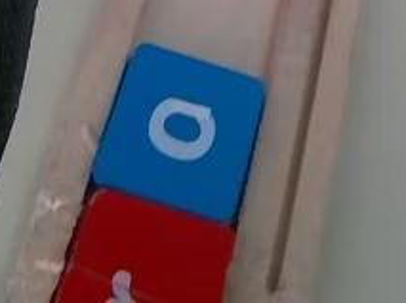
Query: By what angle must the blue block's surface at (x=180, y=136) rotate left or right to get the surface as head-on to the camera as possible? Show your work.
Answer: Normal (right, down, forward): x=0.11, y=-0.13, z=-0.99
Result: Turn it 5 degrees left.
